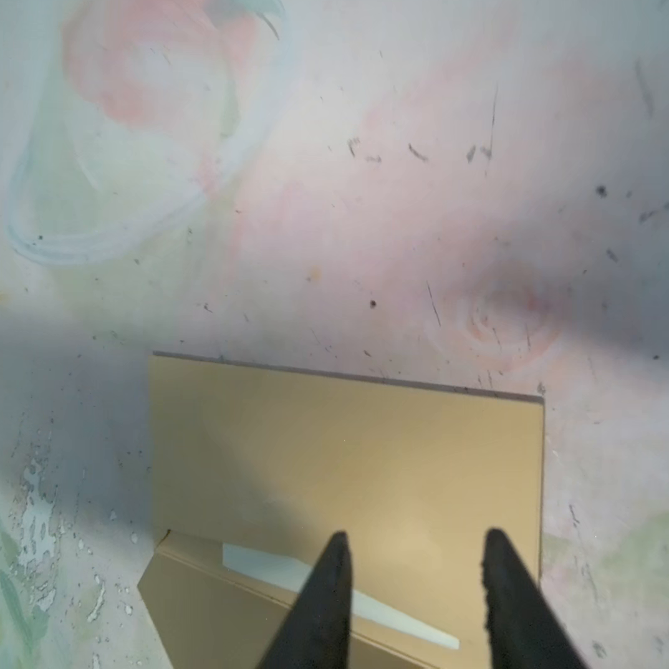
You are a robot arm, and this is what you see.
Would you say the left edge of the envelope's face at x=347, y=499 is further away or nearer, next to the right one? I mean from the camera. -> Further away
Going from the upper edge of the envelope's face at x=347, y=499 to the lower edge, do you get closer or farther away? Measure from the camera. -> Farther away
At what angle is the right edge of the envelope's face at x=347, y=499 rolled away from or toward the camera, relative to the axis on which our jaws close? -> 25 degrees toward
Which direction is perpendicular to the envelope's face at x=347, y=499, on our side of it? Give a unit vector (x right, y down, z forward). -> (-0.58, 0.10, -0.81)
